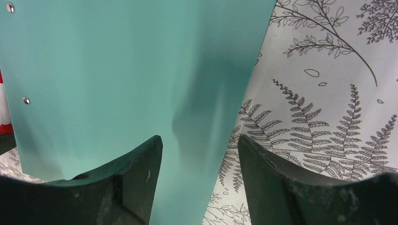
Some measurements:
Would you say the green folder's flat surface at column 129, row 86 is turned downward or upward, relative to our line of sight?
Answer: down
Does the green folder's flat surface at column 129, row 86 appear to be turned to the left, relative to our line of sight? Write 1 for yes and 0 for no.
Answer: 1
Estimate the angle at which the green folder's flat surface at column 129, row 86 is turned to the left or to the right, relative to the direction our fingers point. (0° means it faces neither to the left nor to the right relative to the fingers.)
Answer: 20° left
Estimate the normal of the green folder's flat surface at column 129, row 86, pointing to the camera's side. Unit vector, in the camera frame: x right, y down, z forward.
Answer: (-0.31, 0.33, -0.89)
